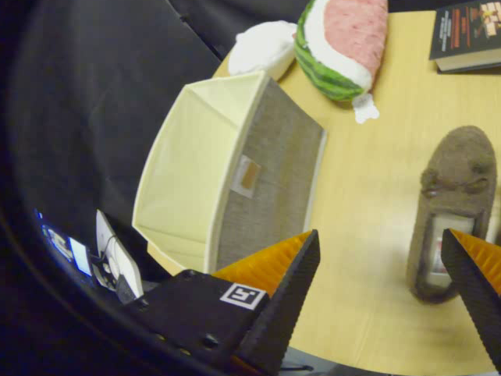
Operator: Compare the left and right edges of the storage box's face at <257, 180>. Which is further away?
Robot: Right.
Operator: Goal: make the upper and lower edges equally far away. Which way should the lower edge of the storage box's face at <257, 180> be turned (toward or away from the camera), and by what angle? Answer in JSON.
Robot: {"turn": "toward", "degrees": 9}
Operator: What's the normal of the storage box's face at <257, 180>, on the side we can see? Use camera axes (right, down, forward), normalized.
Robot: (0.70, 0.12, -0.70)
